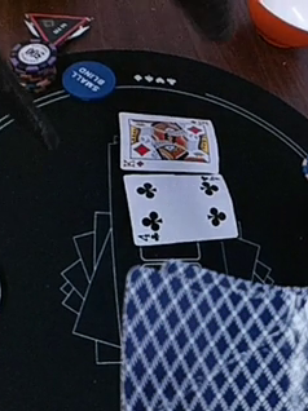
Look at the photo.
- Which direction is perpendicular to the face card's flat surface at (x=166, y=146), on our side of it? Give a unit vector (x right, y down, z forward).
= (0.23, -0.48, -0.85)
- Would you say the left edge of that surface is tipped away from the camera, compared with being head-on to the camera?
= no
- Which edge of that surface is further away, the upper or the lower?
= upper
